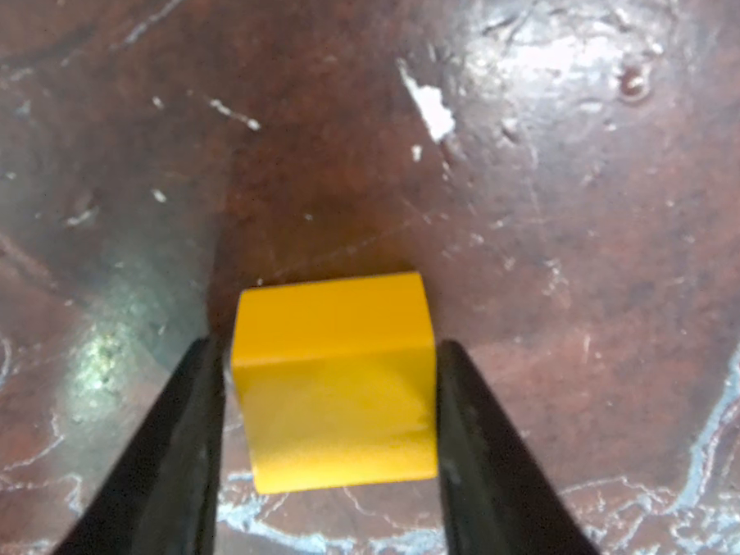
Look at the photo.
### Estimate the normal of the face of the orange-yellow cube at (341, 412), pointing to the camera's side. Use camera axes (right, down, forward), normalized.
x=0.06, y=0.62, z=-0.78

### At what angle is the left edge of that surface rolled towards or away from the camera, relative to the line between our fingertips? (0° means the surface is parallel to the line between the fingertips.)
0 deg

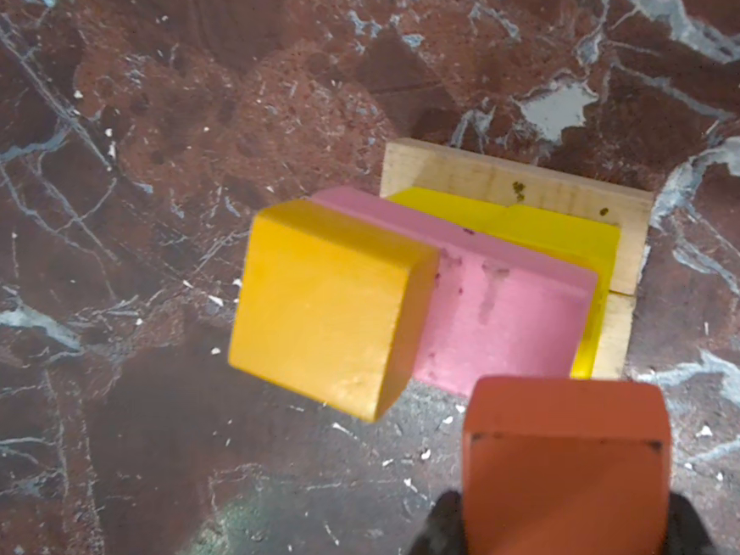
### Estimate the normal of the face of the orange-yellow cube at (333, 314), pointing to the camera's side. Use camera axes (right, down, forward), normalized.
x=-0.46, y=0.26, z=-0.85

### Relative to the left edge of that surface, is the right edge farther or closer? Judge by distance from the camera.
closer

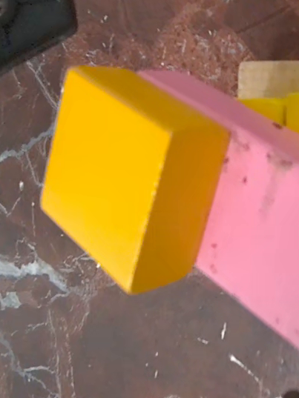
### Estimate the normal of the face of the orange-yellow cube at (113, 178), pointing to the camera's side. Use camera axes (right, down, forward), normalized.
x=-0.77, y=0.12, z=-0.63

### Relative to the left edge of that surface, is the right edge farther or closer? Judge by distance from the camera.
closer

